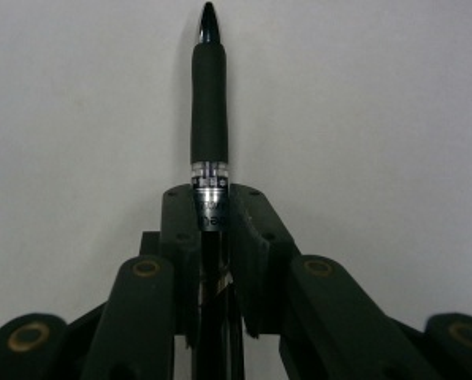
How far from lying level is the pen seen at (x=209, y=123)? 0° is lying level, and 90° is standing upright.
1°
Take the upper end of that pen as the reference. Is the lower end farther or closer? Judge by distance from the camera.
closer
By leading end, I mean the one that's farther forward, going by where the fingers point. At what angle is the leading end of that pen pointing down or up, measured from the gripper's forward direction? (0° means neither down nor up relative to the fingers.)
up by 63°
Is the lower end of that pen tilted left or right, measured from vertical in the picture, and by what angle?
right by 1°
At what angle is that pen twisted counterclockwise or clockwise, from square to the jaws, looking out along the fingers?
0°
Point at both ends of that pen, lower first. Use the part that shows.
(x=210, y=230) and (x=207, y=3)
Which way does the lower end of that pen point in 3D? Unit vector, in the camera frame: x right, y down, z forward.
x=0.03, y=0.99, z=-0.16
